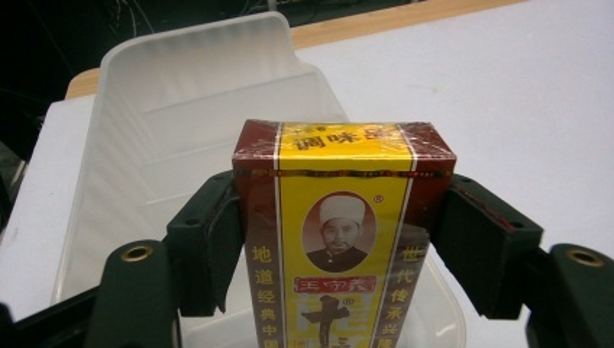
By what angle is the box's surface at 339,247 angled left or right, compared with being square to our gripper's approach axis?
Right by 1°.
